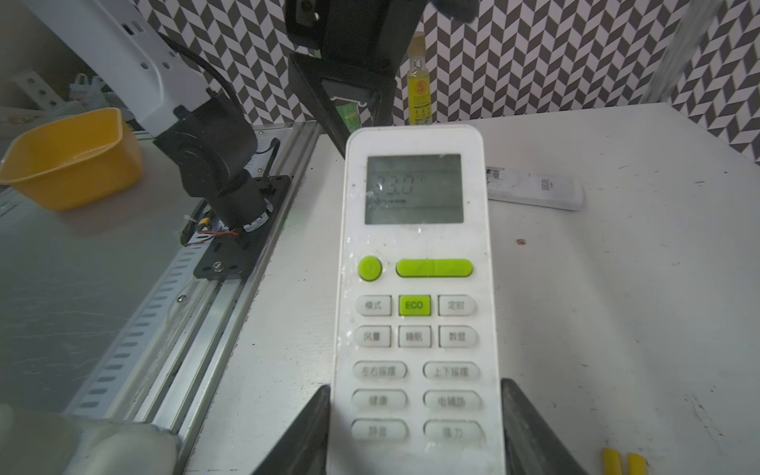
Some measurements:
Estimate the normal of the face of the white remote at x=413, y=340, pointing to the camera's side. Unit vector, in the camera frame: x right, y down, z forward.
(-0.12, -0.30, -0.94)

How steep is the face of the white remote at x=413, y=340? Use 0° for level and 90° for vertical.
28 degrees

